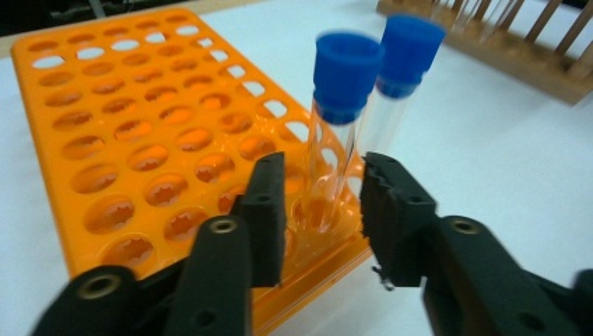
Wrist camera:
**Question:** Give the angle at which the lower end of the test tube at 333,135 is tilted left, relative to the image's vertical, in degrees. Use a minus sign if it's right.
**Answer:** 11

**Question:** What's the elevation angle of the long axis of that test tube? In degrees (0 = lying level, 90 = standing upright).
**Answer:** 87 degrees

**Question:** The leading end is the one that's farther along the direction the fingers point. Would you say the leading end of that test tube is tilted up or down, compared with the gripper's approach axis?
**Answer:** down

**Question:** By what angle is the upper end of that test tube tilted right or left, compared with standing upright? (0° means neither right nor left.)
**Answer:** 0 degrees

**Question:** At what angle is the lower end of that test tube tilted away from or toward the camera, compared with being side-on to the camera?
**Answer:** 51 degrees away

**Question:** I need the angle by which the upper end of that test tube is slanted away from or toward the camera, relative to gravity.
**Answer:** 3 degrees toward

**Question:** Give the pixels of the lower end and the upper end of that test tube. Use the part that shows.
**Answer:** 315,229 and 351,33

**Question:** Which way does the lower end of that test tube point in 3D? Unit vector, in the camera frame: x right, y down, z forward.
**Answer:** x=-0.04, y=0.62, z=0.79

